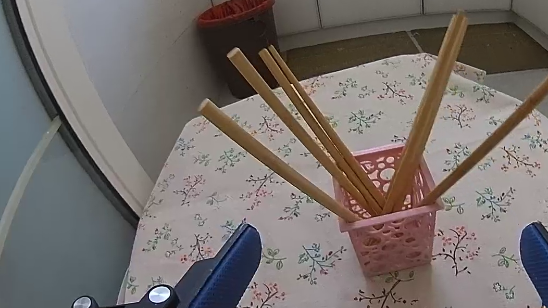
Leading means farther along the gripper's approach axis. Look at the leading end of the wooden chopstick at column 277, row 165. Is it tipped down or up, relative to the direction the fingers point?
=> Down
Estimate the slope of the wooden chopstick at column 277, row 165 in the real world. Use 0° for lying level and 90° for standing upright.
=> 63 degrees
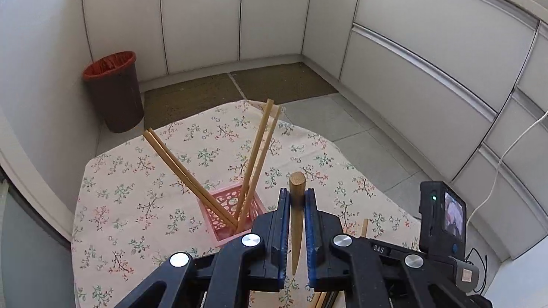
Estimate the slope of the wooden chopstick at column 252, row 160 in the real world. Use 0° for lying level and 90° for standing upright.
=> 55 degrees
